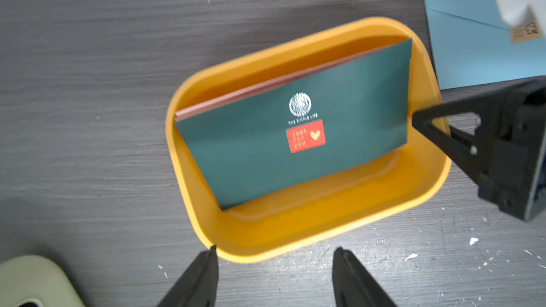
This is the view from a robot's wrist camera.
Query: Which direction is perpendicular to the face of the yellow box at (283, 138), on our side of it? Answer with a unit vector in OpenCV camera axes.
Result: [0.16, 0.52, -0.84]
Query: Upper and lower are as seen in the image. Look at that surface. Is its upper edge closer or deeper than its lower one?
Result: Closer
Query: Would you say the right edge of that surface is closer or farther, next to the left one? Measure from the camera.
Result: Farther
